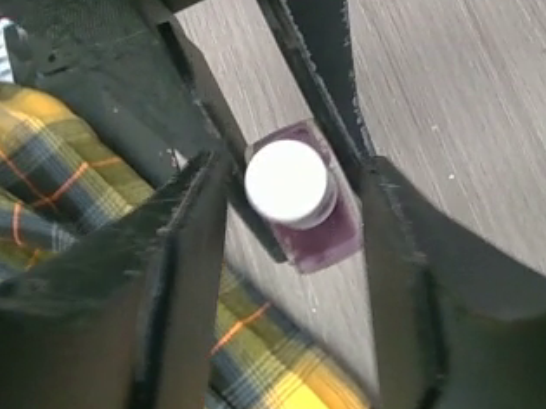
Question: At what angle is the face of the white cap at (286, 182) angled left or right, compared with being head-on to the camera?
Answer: 5° left

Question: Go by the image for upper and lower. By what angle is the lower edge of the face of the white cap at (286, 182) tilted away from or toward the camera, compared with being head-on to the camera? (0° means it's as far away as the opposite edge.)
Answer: 4° toward the camera

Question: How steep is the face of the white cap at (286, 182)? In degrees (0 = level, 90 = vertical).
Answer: 4°

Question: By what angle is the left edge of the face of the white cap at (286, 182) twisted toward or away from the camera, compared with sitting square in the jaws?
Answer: 4° away from the camera

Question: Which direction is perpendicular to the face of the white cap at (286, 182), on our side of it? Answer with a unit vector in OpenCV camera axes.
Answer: (-0.11, -0.04, -0.99)

